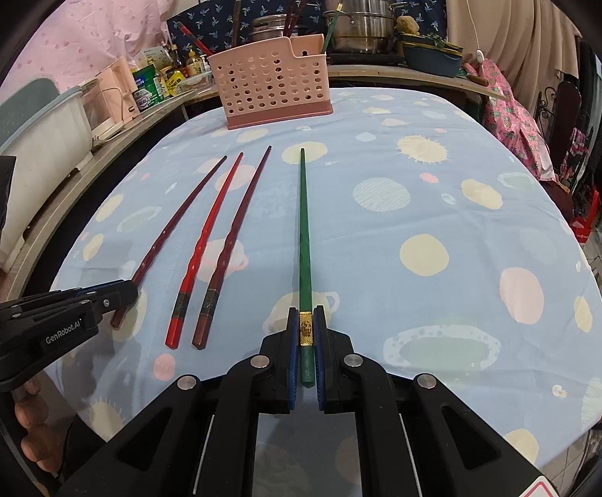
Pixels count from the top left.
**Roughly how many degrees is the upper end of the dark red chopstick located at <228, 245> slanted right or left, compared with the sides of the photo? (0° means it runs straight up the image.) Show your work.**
Ends: upper <270, 146>; lower <197, 348>
Result: right by 20 deg

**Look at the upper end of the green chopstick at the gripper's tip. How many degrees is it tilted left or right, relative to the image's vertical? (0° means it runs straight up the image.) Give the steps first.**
Ends: upper <302, 148>; lower <308, 387>
Result: left by 1 deg

